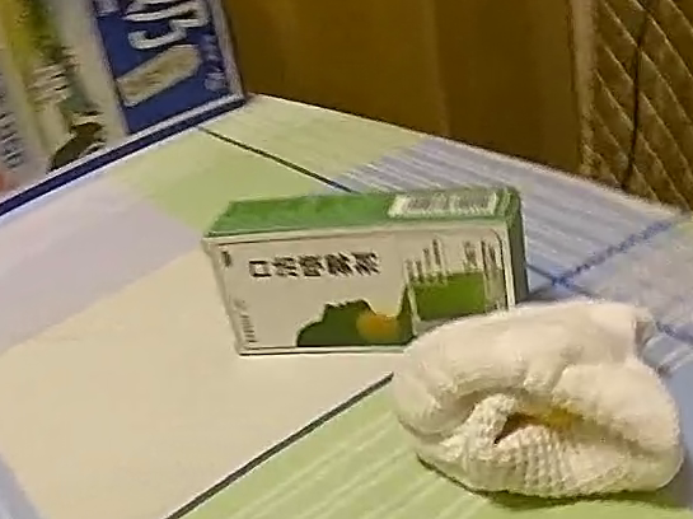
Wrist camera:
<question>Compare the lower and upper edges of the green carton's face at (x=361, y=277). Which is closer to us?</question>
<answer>The upper edge.</answer>
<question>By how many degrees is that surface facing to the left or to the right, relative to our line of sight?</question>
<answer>To the left by 16°.</answer>
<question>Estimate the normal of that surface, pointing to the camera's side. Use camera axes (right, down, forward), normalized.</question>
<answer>(-0.25, 0.48, -0.84)</answer>
